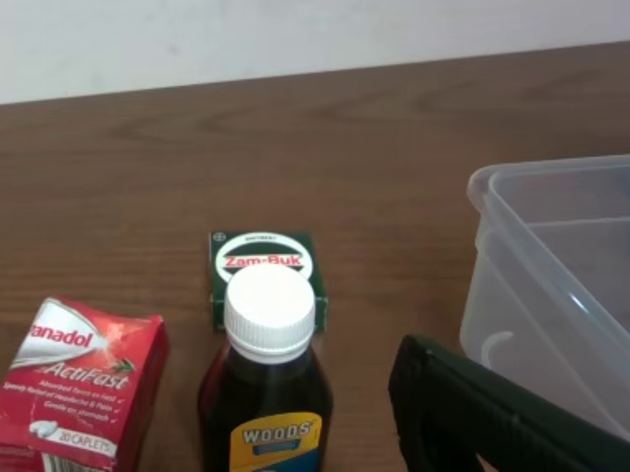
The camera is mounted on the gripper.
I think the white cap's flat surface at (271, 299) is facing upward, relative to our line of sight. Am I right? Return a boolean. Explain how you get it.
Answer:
Normal (right, down, forward): (0.11, -0.74, -0.66)
Result: True
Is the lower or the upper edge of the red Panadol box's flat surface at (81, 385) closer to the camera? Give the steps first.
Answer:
Normal (right, down, forward): (0.11, -0.77, -0.63)
Result: Lower.
